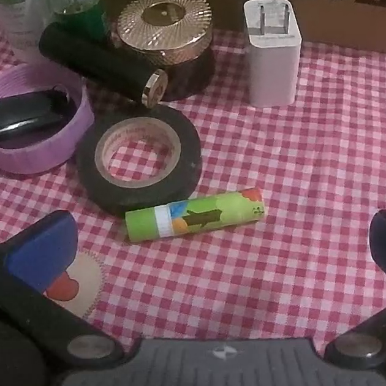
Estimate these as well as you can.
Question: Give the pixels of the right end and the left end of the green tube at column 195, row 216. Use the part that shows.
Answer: column 263, row 203 and column 126, row 228

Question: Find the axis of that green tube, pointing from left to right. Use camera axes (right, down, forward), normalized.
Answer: [0.98, -0.18, 0.06]

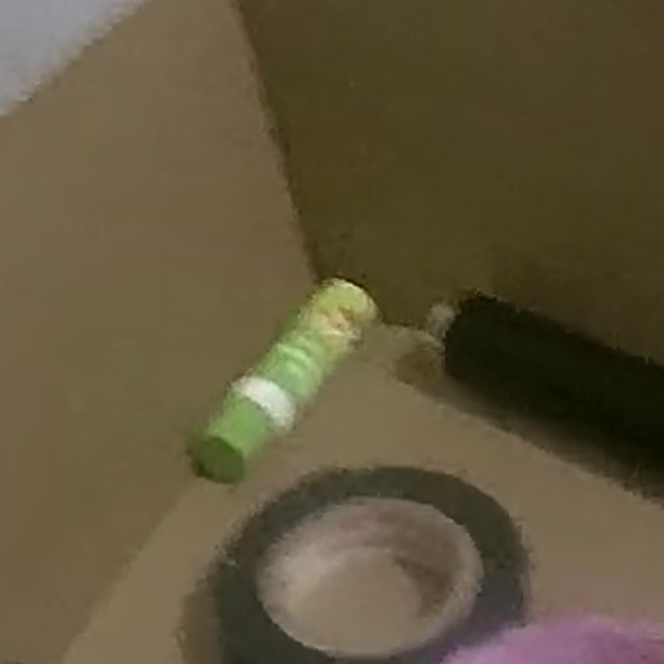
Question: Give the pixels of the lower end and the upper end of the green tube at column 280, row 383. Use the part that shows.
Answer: column 198, row 478 and column 362, row 289

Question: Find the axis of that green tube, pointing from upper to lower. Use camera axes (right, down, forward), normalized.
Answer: [-0.50, 0.59, -0.64]

